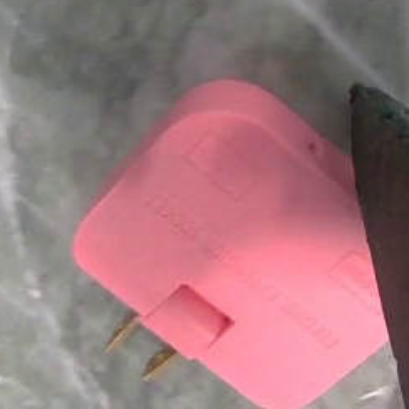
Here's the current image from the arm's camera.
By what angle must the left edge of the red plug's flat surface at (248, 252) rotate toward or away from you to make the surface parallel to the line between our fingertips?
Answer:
Turn it 7 degrees toward me
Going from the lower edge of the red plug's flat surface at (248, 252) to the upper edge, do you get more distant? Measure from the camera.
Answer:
No
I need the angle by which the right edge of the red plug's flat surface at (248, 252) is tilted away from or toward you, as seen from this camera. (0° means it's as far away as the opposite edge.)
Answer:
5 degrees toward
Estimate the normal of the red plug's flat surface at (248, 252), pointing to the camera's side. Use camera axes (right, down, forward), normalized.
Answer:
[-0.12, 0.54, -0.83]
